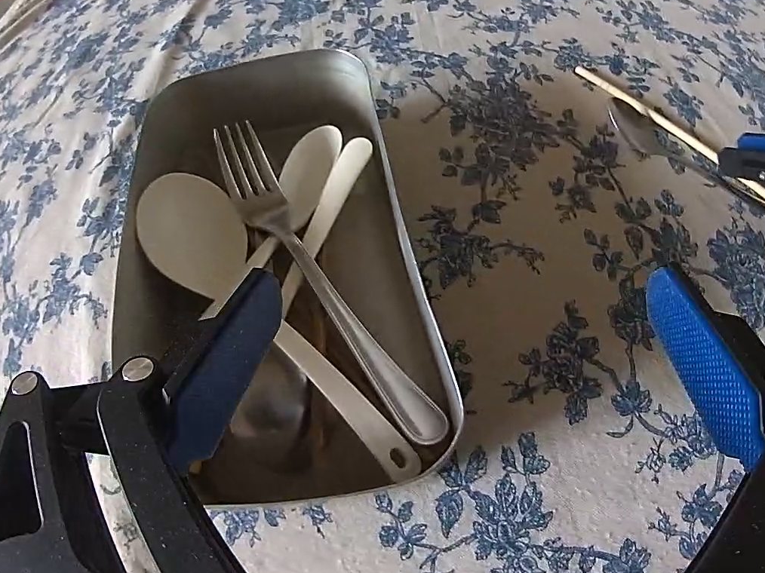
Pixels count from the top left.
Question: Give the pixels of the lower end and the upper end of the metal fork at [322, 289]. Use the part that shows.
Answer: [441, 439] and [222, 125]

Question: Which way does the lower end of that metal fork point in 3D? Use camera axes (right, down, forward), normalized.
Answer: x=0.58, y=0.74, z=-0.34

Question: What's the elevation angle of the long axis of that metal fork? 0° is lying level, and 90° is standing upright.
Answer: 4°

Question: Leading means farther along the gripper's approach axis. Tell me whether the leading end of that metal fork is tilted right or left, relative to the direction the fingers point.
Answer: left

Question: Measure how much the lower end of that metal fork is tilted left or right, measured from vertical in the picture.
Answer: right by 35°

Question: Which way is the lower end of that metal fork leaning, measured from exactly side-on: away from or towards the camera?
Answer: towards

